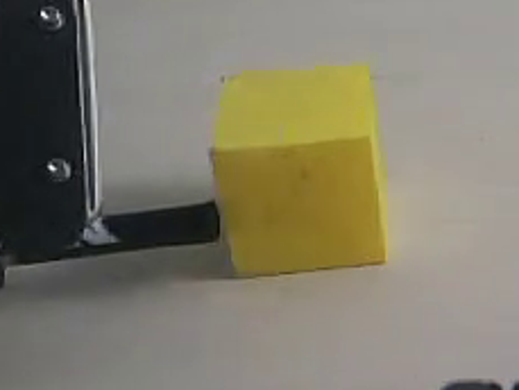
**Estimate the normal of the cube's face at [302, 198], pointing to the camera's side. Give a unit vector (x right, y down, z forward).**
[-0.09, 0.54, -0.84]

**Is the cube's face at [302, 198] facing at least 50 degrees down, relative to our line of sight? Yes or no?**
No.

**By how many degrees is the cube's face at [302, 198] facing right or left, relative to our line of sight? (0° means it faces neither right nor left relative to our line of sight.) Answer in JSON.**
{"direction": "left", "degrees": 4}

